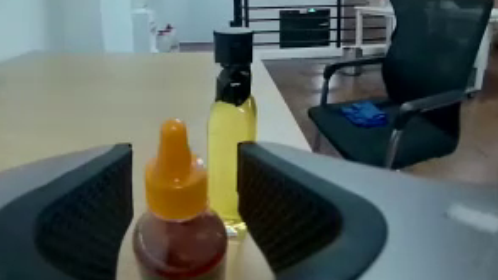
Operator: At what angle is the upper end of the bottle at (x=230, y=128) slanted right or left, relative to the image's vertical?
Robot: Right by 6 deg
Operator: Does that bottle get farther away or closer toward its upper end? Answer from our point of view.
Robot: Closer
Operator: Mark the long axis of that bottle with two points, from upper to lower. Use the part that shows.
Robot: (x=237, y=29) and (x=216, y=234)
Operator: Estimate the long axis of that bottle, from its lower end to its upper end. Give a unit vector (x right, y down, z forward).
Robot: (0.11, -0.89, -0.44)
